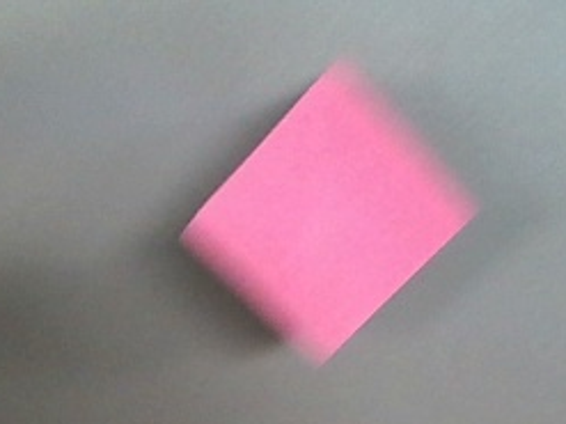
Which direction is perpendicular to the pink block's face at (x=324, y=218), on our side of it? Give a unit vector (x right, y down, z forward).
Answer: x=0.03, y=0.13, z=-0.99
